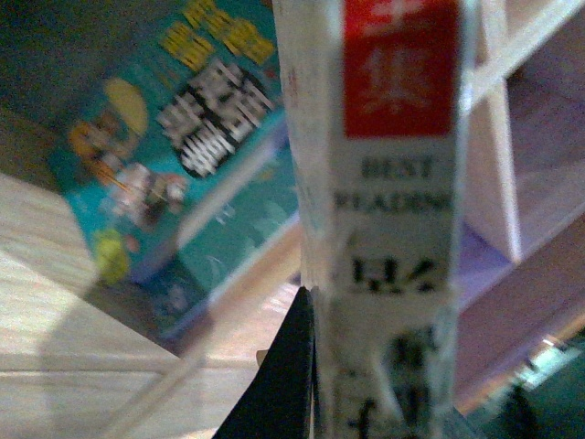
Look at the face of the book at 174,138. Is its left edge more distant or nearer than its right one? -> More distant.
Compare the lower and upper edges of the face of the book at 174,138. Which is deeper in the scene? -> Upper.
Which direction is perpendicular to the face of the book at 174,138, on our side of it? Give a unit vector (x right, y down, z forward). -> [-0.38, -0.19, -0.90]
